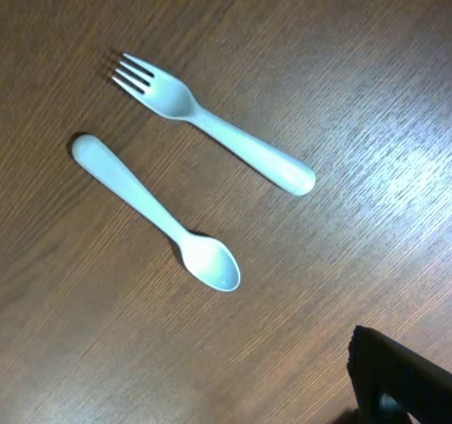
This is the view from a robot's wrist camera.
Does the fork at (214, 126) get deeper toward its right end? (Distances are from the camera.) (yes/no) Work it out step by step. Ends: right (312, 188); left (117, 65)
Axis, left to right (right, down, forward): (0.80, 0.48, 0.36)
Result: yes
